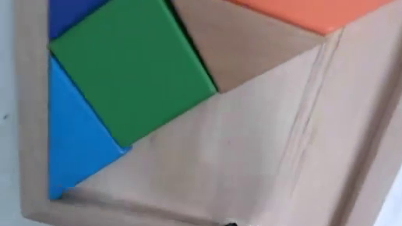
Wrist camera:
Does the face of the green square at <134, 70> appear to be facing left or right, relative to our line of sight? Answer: left
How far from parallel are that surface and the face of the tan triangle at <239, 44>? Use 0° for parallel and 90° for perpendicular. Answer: 4°
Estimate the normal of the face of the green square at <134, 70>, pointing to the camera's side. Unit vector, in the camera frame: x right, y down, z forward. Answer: x=-0.19, y=0.26, z=-0.95
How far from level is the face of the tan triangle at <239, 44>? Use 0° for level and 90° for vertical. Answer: 7°
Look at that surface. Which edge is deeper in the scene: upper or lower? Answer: lower
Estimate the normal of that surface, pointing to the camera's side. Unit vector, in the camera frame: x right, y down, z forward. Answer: x=-0.17, y=0.32, z=-0.93
